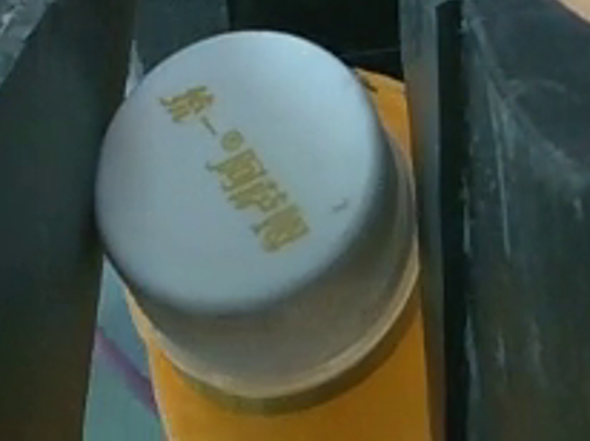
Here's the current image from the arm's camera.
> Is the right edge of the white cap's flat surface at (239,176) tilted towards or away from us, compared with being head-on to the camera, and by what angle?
15° towards
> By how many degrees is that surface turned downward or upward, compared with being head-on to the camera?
14° up
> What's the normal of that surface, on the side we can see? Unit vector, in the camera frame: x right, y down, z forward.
(-0.21, -0.19, -0.96)
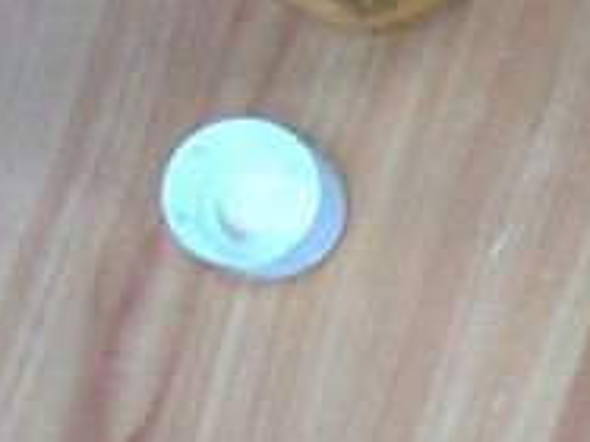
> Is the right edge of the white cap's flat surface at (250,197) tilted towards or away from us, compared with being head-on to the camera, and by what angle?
29° towards
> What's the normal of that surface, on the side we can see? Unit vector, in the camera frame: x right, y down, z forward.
(-0.46, -0.20, -0.87)
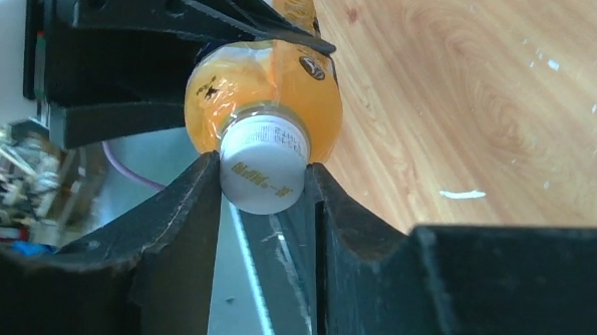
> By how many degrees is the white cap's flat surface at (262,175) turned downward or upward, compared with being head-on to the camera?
35° down
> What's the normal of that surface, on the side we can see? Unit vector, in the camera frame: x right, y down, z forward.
(0.05, 0.55, -0.83)
